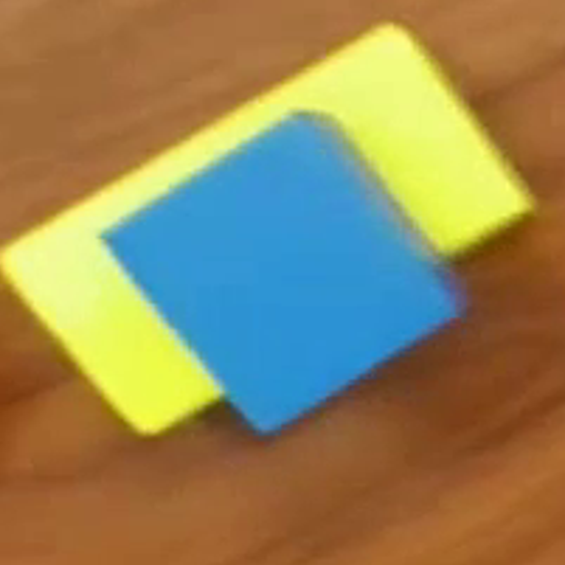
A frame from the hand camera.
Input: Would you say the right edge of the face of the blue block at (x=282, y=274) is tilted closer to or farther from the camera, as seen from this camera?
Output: closer to the camera
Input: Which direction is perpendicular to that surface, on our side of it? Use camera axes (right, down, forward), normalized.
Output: [-0.18, 0.10, -0.98]
